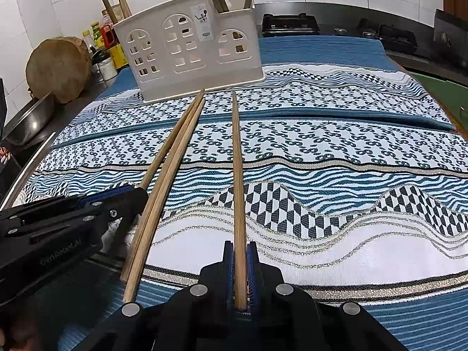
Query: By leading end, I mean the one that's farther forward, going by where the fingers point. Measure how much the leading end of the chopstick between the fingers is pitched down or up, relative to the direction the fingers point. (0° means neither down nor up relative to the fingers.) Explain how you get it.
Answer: Ends: upper (234, 91); lower (242, 310)
Axis, lower to upper (right, down, forward): [-0.01, -0.72, 0.69]
Fingers: [0.01, -0.18, 0.98]
Result: 36 deg up.
